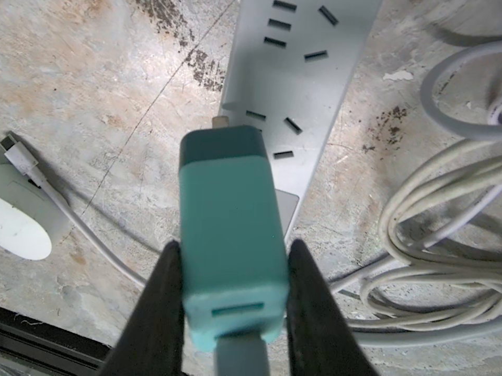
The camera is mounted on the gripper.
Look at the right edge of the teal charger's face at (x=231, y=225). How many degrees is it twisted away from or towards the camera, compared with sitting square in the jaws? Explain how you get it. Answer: Normal (right, down, forward): x=0.04, y=-0.40, z=-0.91
Line between the fingertips: x=1.00, y=0.00, z=0.06
Result: Towards by 1°
